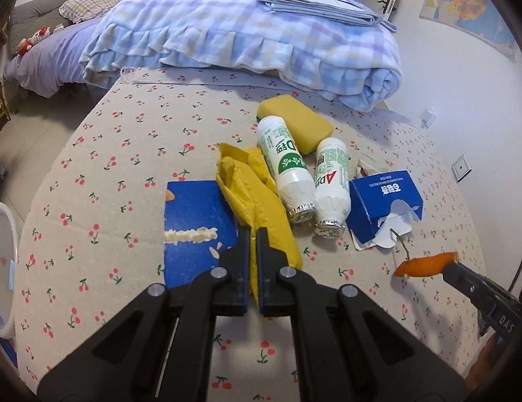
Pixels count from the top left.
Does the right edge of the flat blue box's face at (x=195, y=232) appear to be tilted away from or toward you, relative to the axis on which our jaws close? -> Away
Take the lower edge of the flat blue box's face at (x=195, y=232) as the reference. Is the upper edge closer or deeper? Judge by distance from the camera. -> Deeper
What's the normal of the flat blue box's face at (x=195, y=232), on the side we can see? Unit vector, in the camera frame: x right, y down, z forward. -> [0.25, -0.51, -0.82]
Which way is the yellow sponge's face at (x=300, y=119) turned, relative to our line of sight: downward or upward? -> Up
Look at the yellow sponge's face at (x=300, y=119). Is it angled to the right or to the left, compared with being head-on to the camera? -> Right
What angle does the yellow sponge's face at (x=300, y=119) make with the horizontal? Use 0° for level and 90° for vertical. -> 3 deg
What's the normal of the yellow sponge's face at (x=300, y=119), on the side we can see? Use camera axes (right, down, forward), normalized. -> [0.22, -0.47, -0.85]
